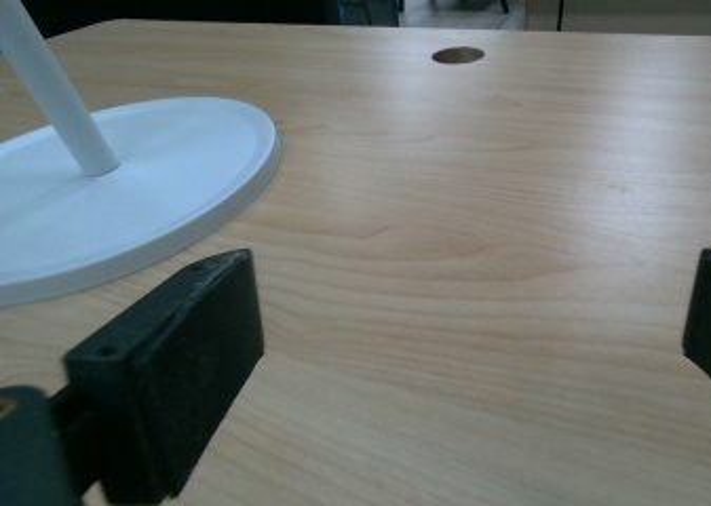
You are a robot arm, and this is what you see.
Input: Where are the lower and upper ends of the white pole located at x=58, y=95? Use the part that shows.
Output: x=101, y=174 and x=3, y=0
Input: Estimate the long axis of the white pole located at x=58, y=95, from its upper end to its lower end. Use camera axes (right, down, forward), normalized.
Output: (0.13, 0.78, 0.61)
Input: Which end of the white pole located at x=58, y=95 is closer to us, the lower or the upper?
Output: upper
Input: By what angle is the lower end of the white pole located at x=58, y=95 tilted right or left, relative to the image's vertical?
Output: 29 degrees right
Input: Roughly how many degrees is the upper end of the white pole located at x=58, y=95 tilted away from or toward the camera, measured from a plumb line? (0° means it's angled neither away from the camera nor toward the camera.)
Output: 1 degree toward
